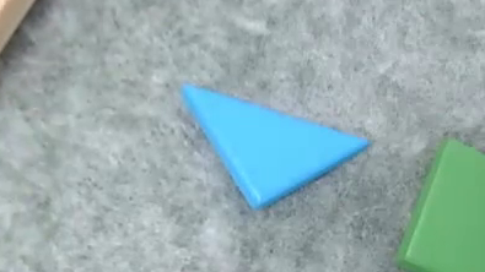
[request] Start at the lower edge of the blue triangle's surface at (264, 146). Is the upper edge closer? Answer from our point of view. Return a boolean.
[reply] false
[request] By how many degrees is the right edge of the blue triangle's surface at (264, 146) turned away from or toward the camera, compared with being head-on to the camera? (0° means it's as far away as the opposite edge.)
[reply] away by 7°
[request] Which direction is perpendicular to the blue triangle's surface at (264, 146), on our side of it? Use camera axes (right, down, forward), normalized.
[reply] [0.08, -0.37, -0.92]
